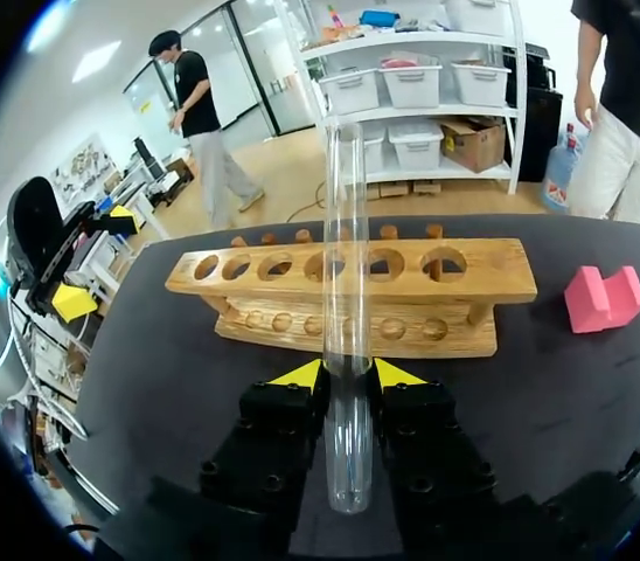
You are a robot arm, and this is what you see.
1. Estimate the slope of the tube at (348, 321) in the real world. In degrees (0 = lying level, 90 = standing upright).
24°
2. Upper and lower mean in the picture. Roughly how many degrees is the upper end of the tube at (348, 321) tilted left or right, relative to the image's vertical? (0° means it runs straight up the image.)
left by 1°
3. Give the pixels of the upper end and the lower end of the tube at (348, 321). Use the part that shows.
(347, 124) and (352, 513)
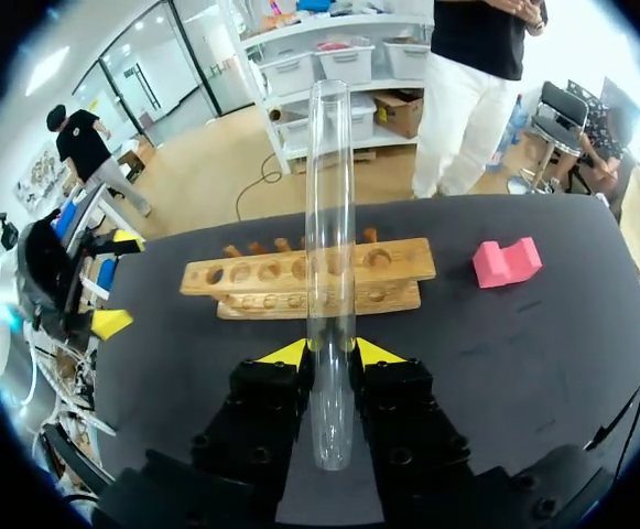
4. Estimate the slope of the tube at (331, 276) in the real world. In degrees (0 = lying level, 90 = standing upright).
25°
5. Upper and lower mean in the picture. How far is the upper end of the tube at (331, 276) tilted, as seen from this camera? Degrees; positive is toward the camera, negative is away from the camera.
-1
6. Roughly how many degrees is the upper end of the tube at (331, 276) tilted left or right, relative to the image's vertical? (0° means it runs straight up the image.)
left by 1°
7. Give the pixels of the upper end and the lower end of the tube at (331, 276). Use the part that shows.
(329, 80) and (336, 470)
